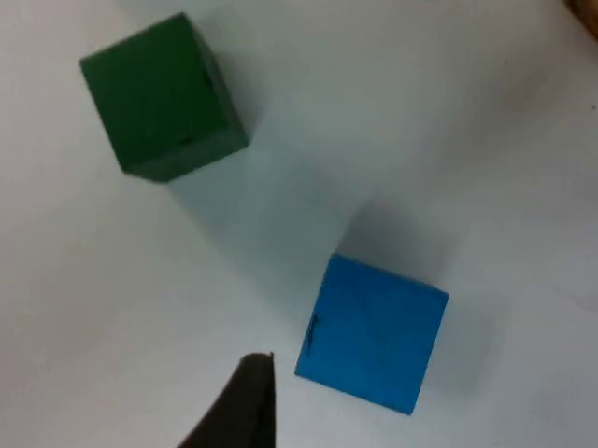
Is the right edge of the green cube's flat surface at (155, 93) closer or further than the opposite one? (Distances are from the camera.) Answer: closer
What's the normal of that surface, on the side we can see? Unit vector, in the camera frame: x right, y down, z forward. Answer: (-0.09, -0.03, -1.00)
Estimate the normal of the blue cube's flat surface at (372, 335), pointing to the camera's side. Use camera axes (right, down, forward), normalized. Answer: (-0.08, -0.06, -0.99)
